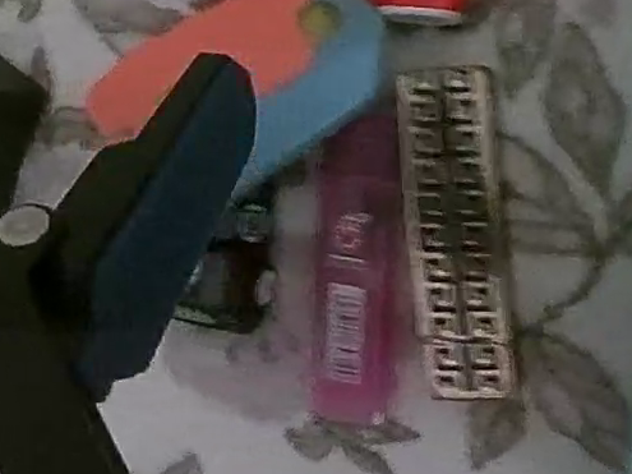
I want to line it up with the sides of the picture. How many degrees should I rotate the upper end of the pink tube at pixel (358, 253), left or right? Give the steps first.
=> Ends: upper (368, 72); lower (355, 431)
Result: Turn it 2 degrees left.
